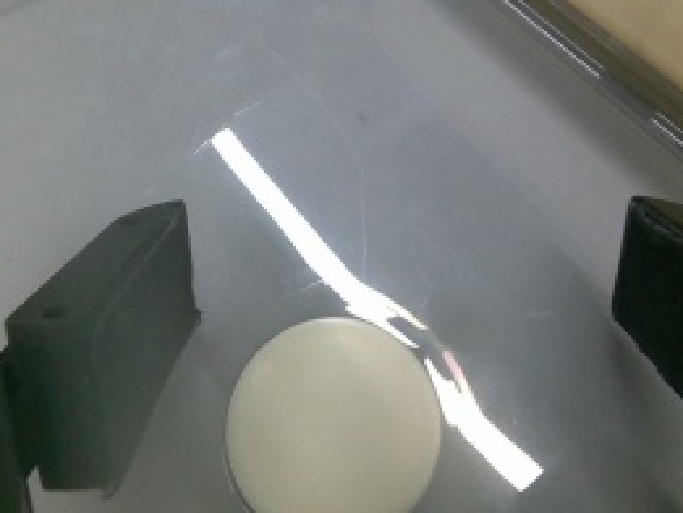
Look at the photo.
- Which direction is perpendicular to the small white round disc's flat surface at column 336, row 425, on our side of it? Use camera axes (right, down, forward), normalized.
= x=-0.01, y=-0.37, z=-0.93
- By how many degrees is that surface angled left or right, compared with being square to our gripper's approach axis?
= 0 degrees
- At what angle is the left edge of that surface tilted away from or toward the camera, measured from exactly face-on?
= 1 degree away
